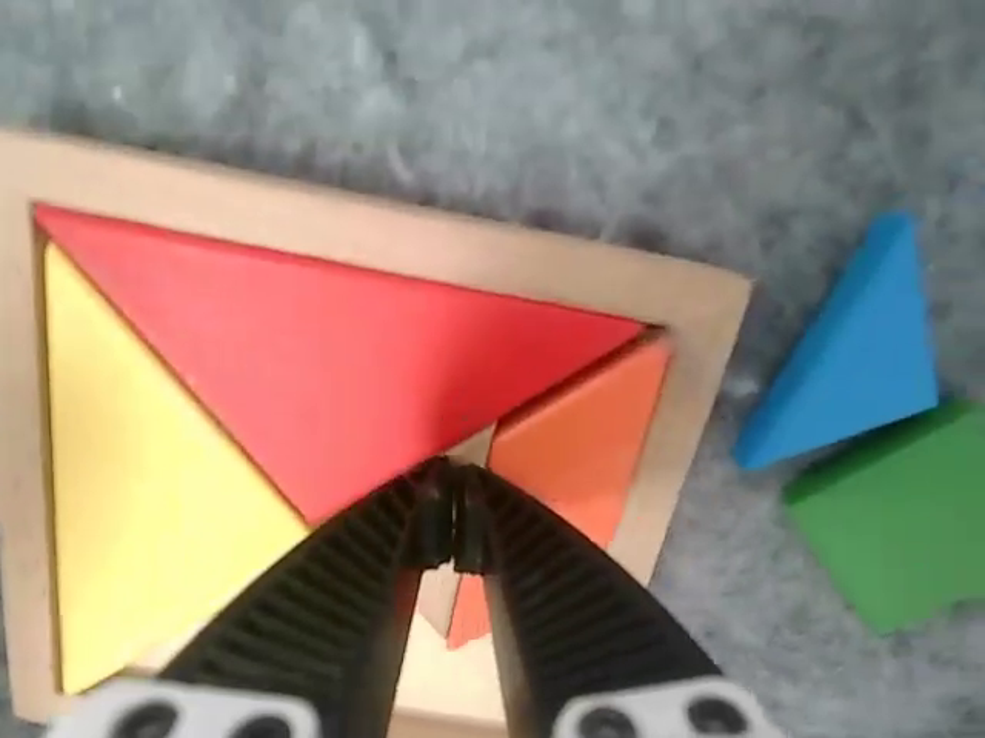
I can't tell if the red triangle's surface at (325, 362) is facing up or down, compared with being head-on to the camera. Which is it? down
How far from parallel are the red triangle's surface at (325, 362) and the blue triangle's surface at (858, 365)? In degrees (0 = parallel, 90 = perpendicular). 0°
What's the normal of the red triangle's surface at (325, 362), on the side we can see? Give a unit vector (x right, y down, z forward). (-0.04, 0.40, -0.92)
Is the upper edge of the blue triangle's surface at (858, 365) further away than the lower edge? no
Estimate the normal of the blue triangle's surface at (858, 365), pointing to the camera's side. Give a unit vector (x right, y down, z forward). (-0.04, 0.39, -0.92)
